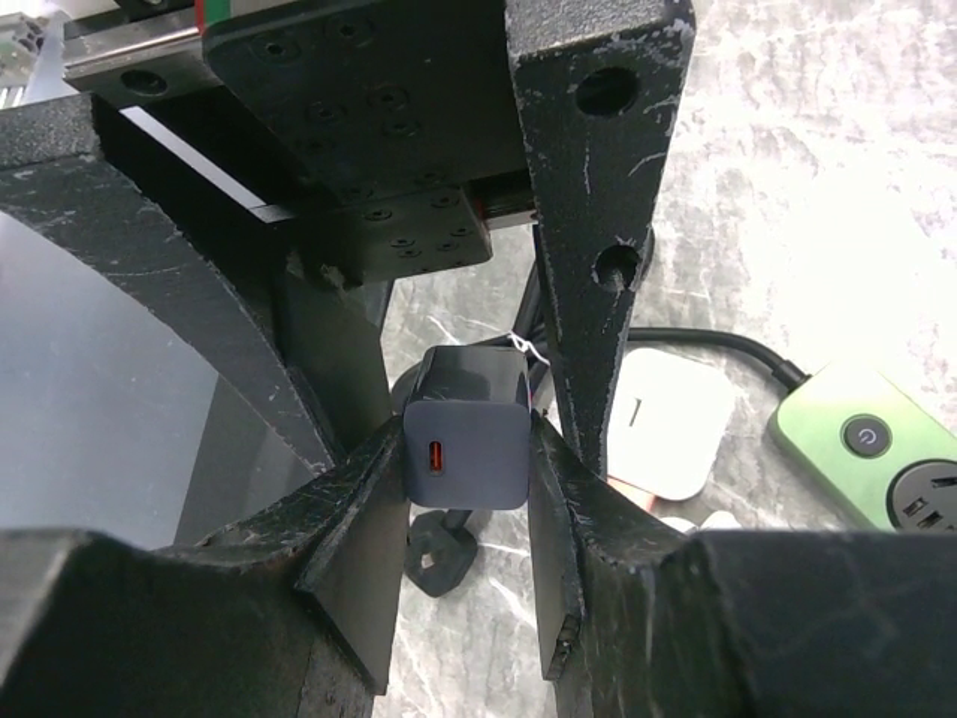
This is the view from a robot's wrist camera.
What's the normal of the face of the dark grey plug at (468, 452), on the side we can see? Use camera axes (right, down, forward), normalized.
[-0.04, 0.37, -0.93]

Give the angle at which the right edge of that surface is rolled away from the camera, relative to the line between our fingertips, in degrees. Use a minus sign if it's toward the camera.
0

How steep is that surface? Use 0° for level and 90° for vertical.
41 deg

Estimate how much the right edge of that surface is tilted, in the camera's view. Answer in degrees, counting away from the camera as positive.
-3

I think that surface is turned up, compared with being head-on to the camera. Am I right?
No

